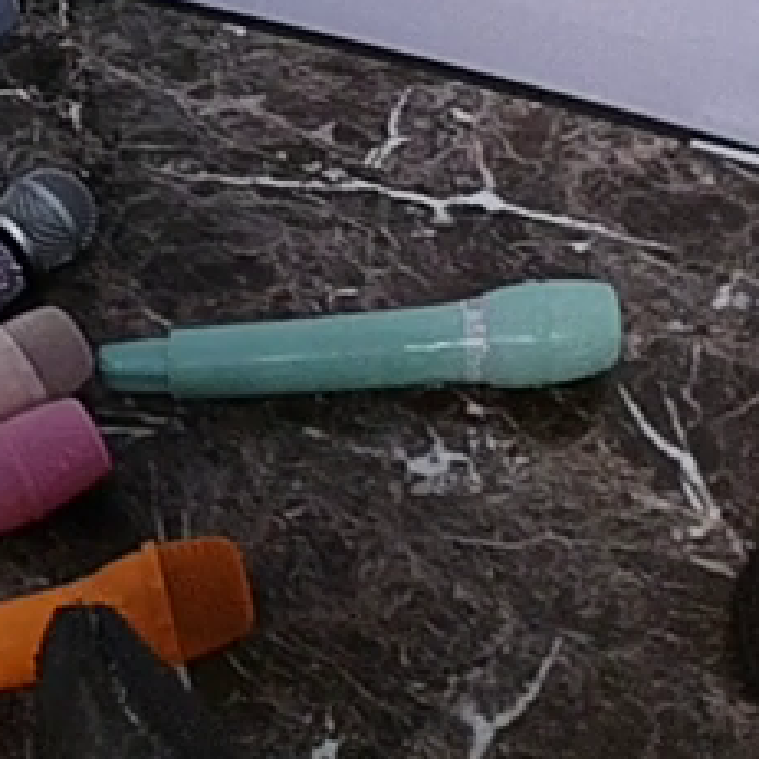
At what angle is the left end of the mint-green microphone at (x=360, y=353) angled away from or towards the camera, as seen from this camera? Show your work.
Ends: left (x=100, y=371); right (x=620, y=324)
Axis, right to left (right, down, forward): [-1.00, 0.06, 0.03]
Result: 3° away.
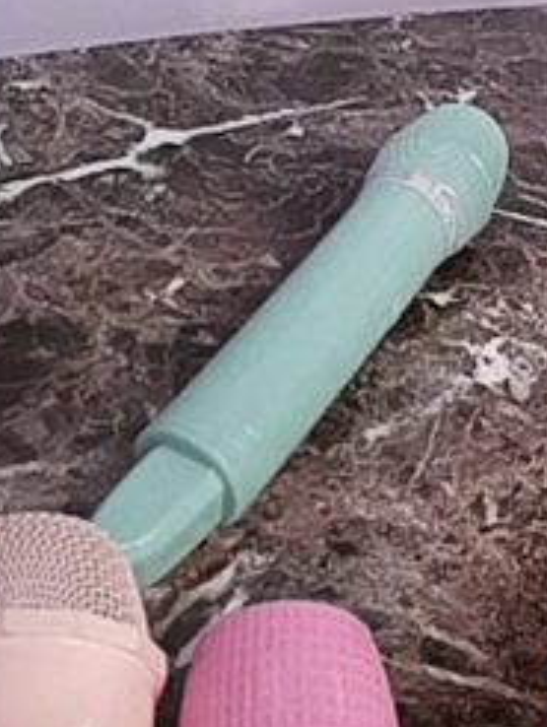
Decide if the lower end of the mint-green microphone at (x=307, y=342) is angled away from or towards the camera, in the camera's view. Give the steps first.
Ends: lower (x=117, y=561); upper (x=487, y=114)
Axis, upper to lower (right, down, forward): [-0.49, 0.57, -0.66]
Result: Towards.
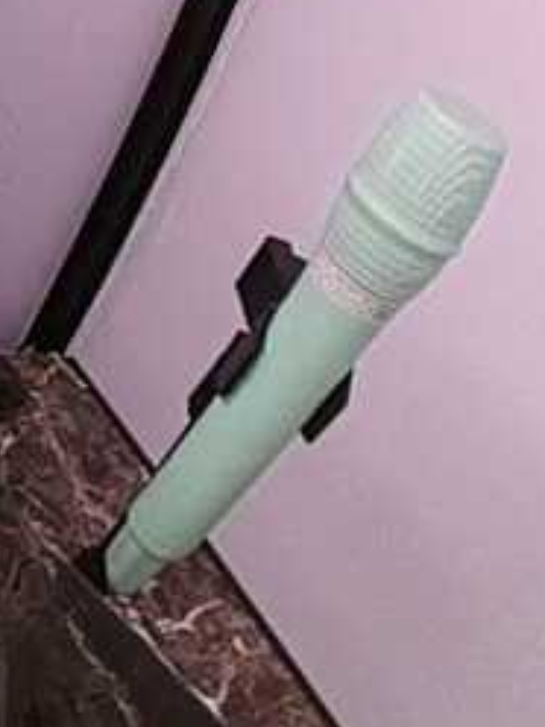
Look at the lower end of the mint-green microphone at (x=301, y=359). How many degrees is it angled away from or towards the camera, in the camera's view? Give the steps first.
Ends: lower (x=106, y=589); upper (x=469, y=108)
Axis, upper to lower (right, down, forward): [-0.53, 0.68, 0.50]
Result: 32° away.
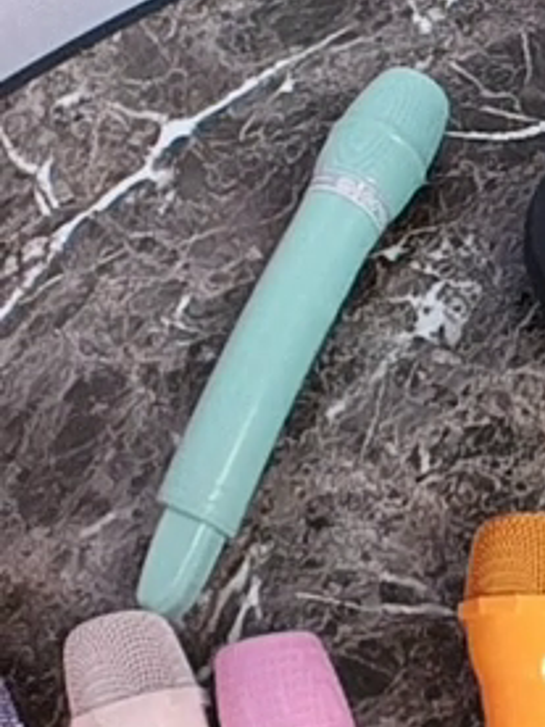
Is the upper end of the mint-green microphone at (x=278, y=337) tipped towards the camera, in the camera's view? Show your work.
Ends: upper (x=427, y=77); lower (x=160, y=613)
Axis, lower to upper (right, down, forward): [0.44, -0.86, 0.27]
Result: No.
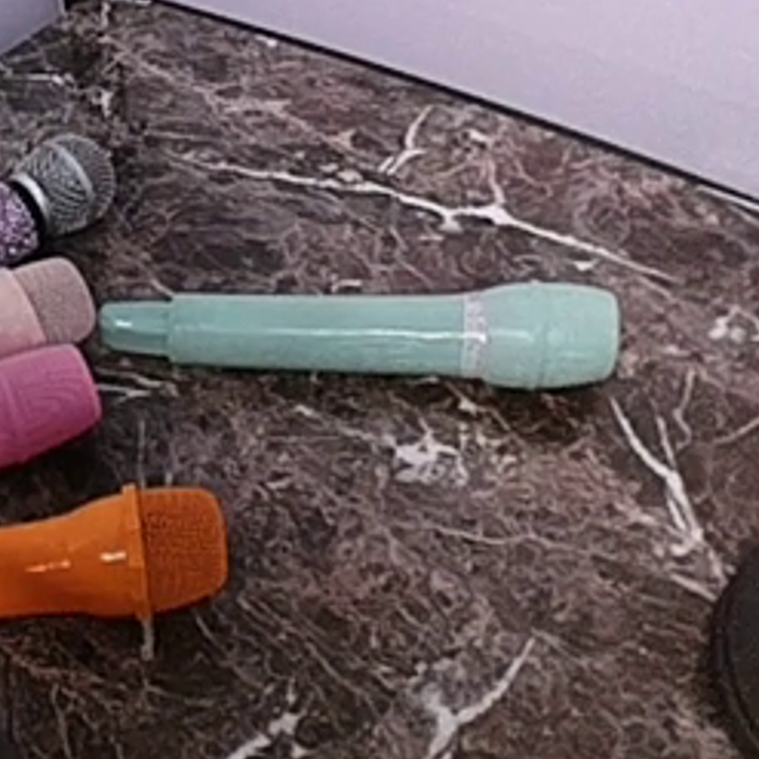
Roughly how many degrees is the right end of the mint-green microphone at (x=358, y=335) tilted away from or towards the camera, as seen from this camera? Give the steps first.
Ends: right (x=619, y=340); left (x=99, y=323)
Axis, left to right (right, down, forward): [1.00, 0.06, -0.02]
Result: 3° towards.
